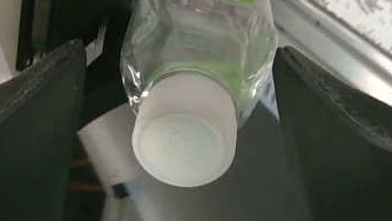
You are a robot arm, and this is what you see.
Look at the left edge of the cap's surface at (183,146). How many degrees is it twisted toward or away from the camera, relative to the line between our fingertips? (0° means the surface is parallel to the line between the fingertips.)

7° away

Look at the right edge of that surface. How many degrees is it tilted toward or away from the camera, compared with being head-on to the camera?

9° toward

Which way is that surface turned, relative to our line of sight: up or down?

Down

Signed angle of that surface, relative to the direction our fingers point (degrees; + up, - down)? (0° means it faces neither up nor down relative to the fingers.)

31

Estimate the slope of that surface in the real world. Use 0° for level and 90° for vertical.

51°

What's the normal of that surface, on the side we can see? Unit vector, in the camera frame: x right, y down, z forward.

[-0.10, 0.54, -0.83]

